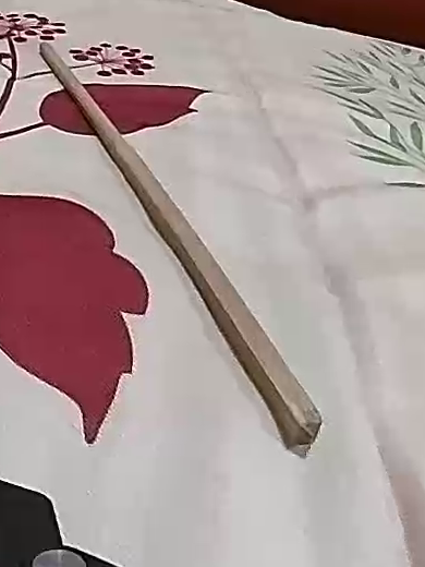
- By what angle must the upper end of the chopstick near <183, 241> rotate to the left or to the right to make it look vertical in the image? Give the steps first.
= Ends: upper <39, 45>; lower <311, 447>
Result: turn it 34 degrees right
